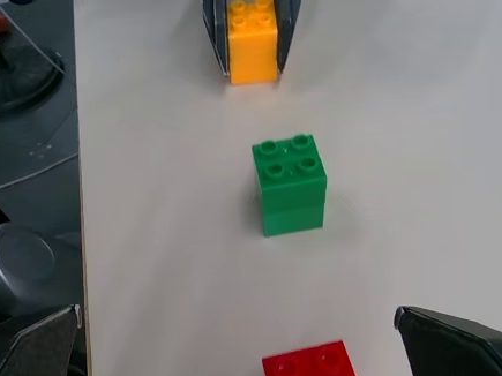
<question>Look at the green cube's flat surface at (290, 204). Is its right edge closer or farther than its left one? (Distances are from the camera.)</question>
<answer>farther</answer>
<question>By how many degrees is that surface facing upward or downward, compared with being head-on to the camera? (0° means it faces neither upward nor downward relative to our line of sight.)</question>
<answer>down by 48 deg</answer>
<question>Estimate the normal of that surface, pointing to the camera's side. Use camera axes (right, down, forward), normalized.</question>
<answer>x=0.15, y=0.70, z=-0.70</answer>
